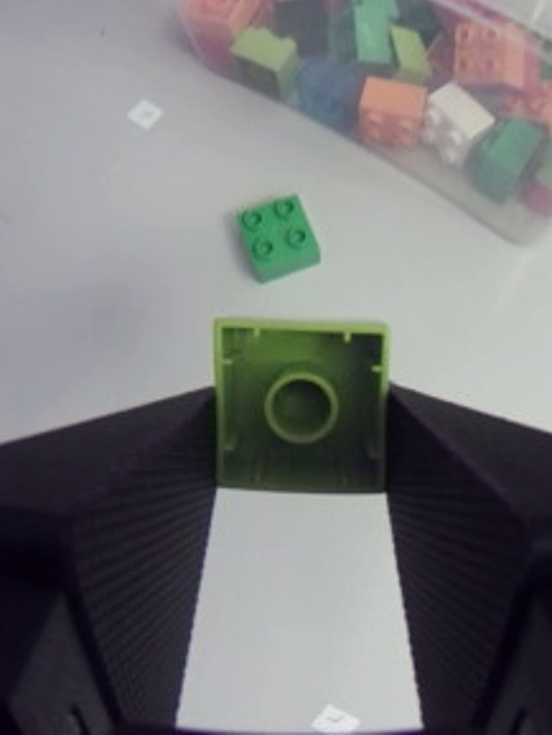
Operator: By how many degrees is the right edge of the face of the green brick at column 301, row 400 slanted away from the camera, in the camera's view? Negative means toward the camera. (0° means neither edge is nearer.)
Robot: 0
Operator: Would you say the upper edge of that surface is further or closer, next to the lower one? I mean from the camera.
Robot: closer
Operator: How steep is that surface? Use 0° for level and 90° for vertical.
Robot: 16°
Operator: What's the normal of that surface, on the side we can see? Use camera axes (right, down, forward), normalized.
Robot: x=-0.05, y=0.10, z=-0.99
